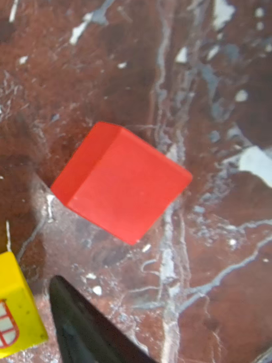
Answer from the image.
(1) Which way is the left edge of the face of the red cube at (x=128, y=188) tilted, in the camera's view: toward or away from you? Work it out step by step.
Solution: Normal (right, down, forward): (0.57, 0.34, -0.75)
Result: Toward me
